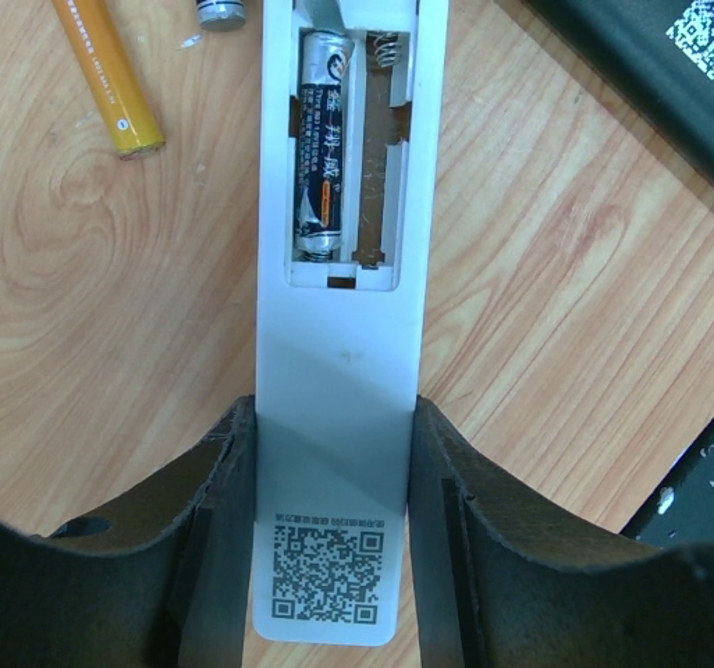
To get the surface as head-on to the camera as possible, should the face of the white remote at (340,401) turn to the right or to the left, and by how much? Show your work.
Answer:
Normal (right, down, forward): [0.05, 0.16, -0.99]
Result: turn it left by 1°
